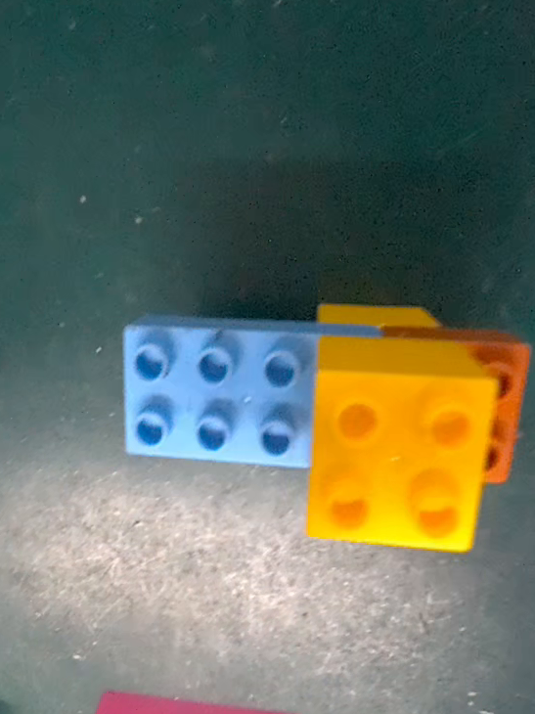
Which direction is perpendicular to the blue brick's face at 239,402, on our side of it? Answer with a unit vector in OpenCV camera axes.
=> x=-0.04, y=0.17, z=-0.98
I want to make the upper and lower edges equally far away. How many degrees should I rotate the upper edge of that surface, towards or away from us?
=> turn it 14 degrees away from us
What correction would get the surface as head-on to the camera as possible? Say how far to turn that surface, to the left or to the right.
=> turn it 5 degrees to the right
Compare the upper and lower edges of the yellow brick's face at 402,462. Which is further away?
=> the lower edge
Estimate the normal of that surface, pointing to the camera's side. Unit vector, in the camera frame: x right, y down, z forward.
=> x=-0.01, y=0.14, z=-0.99
